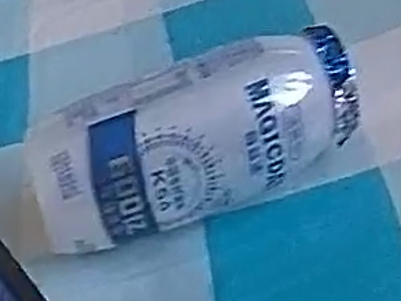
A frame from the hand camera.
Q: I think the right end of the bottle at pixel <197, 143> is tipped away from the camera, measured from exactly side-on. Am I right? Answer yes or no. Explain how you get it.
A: Ends: right <354, 76>; left <35, 202>
Axis, left to right (right, down, forward): (0.94, -0.31, 0.14)
Result: Yes
